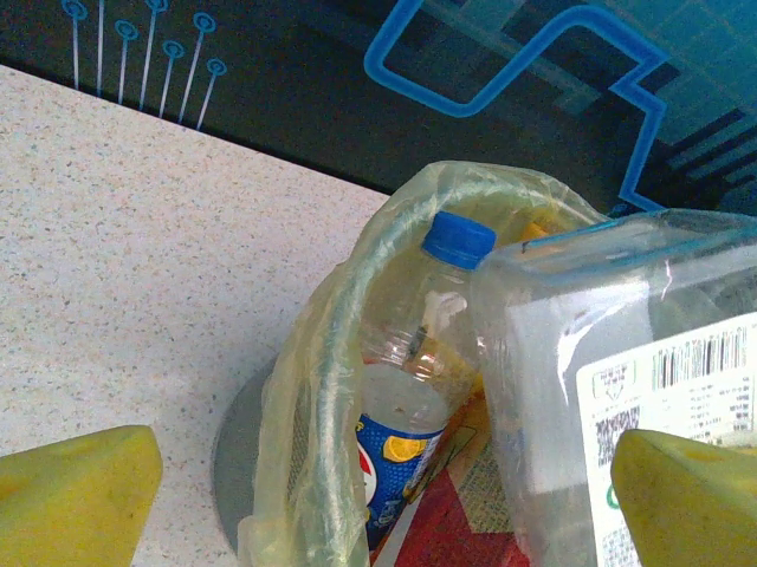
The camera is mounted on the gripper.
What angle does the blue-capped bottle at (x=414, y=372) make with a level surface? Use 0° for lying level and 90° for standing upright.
27°.
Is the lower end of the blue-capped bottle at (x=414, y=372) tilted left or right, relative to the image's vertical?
Left.
